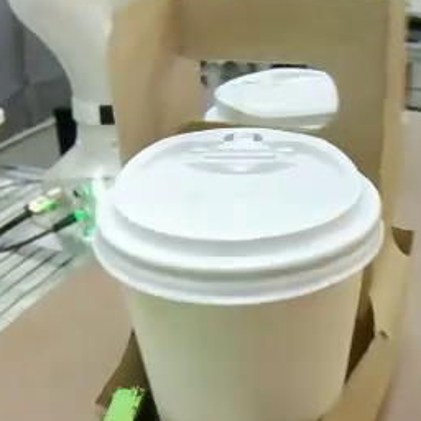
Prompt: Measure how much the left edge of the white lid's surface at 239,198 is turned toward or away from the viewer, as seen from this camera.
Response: 3 degrees away

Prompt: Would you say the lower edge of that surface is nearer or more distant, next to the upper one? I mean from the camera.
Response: nearer

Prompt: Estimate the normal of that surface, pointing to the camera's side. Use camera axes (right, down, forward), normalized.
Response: (-0.07, -0.77, -0.63)

